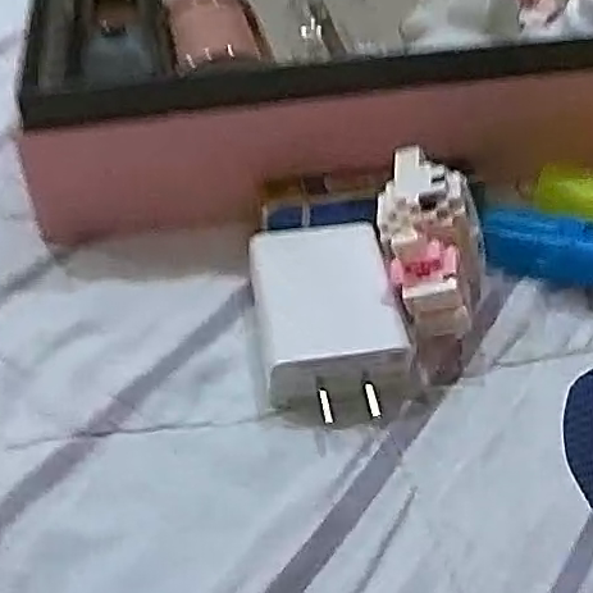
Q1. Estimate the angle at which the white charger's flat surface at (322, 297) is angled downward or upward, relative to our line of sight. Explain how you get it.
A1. Normal (right, down, forward): x=-0.02, y=-0.65, z=-0.76
Result: 40° upward.

